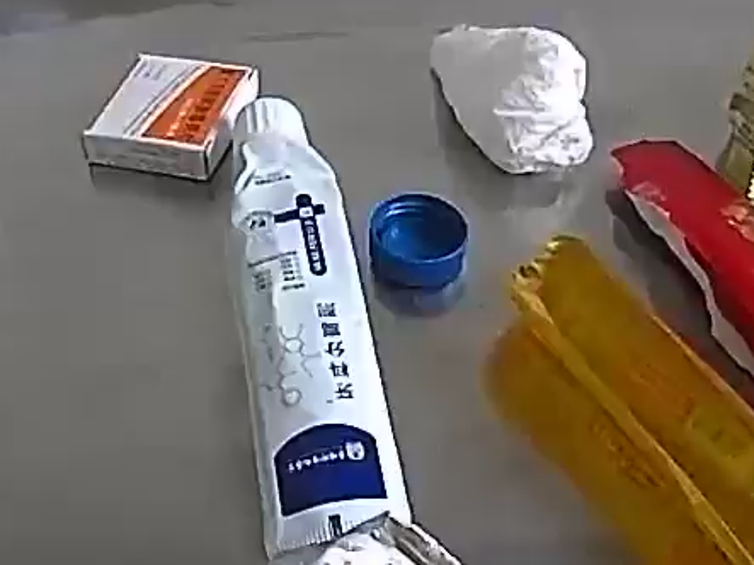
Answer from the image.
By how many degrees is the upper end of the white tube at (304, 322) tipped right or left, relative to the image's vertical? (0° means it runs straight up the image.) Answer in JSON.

{"direction": "left", "degrees": 8}

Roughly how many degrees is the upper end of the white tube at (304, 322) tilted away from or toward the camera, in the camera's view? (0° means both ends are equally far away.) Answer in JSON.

{"direction": "away", "degrees": 38}

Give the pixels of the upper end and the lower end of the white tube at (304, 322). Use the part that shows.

(271, 98) and (335, 548)

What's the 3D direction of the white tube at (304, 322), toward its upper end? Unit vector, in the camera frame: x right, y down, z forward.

(-0.16, -0.78, 0.61)

